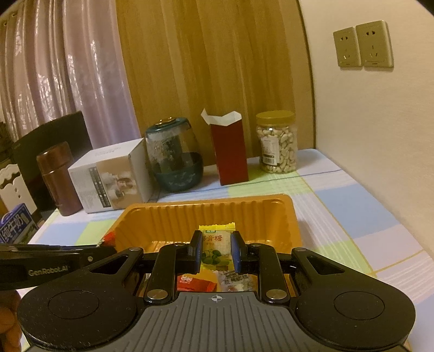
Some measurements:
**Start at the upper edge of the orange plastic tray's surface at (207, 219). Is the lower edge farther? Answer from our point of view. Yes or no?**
yes

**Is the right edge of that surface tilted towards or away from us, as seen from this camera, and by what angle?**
16° towards

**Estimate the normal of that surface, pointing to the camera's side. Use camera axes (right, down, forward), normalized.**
[-0.21, 0.21, -0.96]

